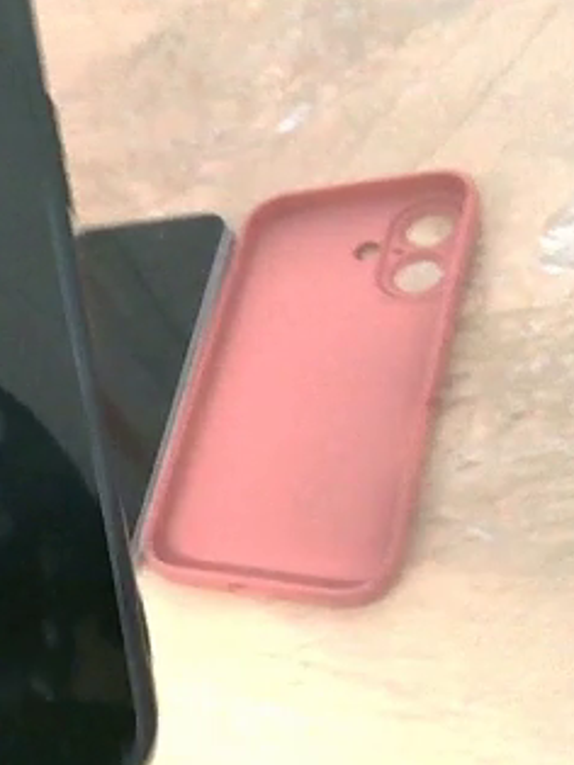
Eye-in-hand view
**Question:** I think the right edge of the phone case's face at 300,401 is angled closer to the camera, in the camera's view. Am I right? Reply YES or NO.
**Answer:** YES

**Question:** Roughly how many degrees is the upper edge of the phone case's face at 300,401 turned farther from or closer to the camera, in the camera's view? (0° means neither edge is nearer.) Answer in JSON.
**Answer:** {"direction": "farther", "degrees": 34}

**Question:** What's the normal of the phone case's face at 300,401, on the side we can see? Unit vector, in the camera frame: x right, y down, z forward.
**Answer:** x=-0.24, y=-0.55, z=-0.80

